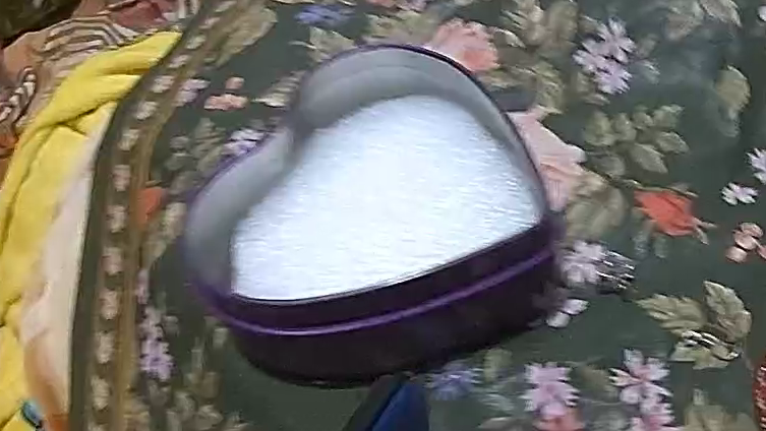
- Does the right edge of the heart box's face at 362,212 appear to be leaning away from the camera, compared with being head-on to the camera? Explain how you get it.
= Normal (right, down, forward): [-0.29, -0.61, -0.74]
Result: no
